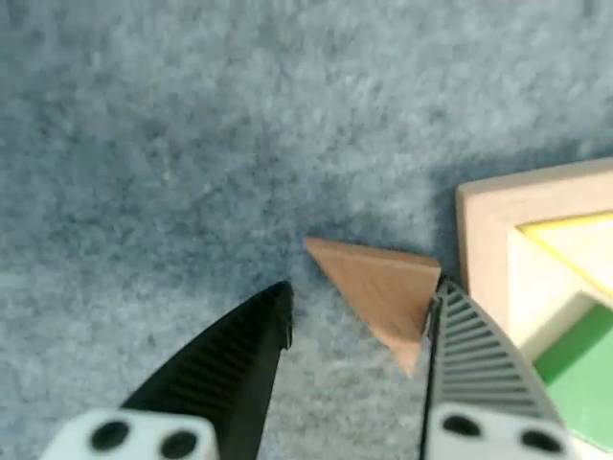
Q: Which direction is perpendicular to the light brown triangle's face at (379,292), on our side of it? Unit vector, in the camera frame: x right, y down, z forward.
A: (-0.17, 0.46, -0.87)
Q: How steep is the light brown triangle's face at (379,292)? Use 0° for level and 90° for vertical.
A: 8°.
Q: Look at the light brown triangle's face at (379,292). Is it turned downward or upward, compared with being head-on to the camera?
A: Downward.
